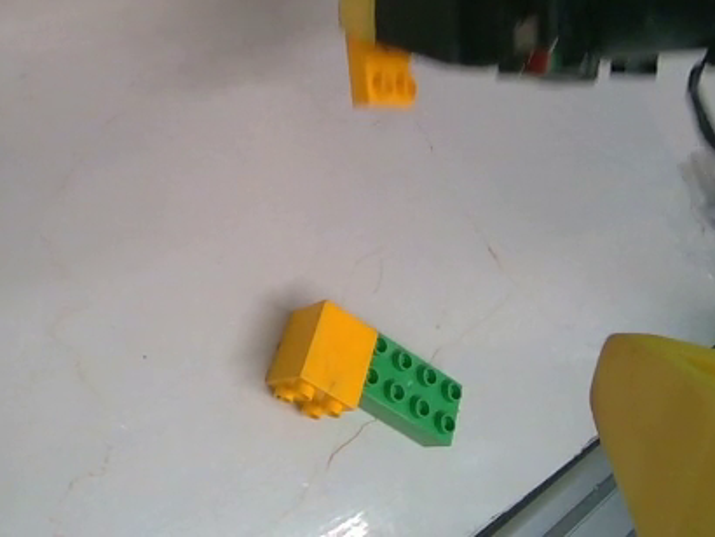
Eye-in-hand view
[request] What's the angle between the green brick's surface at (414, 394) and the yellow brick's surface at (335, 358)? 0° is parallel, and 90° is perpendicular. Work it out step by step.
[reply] Normal (right, down, forward): x=0.59, y=-0.18, z=-0.79
Other normal: x=0.56, y=-0.22, z=-0.80
Result: 3°
